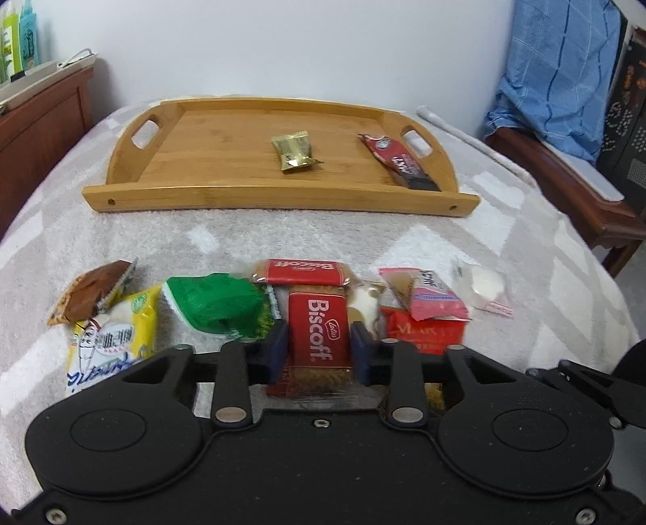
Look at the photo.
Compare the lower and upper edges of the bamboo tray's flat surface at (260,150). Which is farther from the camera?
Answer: the upper edge
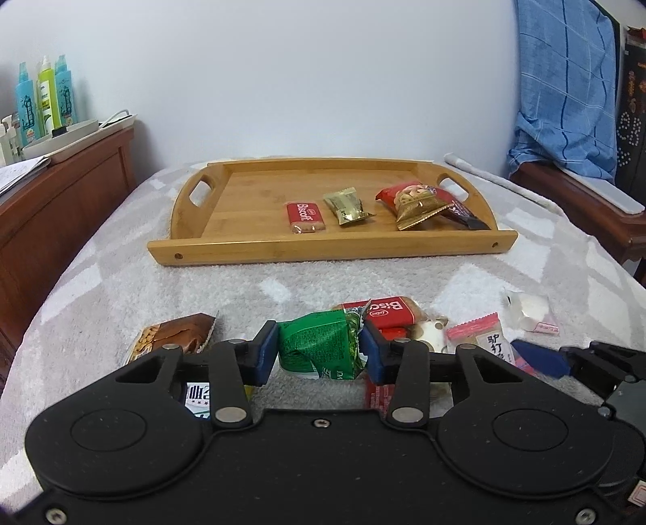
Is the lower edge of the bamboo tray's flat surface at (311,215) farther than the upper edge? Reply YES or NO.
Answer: NO
